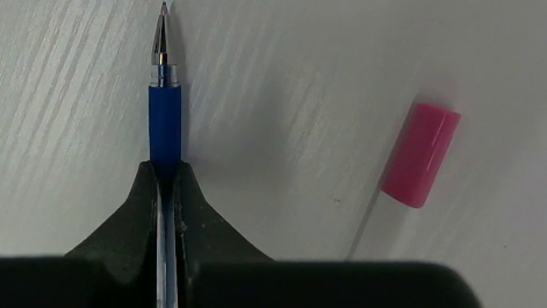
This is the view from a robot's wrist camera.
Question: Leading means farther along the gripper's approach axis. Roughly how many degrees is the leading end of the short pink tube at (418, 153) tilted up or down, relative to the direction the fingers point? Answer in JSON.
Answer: {"direction": "up", "degrees": 49}

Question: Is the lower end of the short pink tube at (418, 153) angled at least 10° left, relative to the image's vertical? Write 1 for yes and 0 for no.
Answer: 1

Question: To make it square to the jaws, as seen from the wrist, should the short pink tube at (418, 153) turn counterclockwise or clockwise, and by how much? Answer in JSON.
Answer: {"turn": "counterclockwise", "degrees": 25}

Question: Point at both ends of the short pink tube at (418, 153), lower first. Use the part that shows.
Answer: (397, 201) and (439, 104)

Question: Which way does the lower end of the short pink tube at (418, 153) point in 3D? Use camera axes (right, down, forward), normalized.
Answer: (-0.36, 0.92, 0.15)

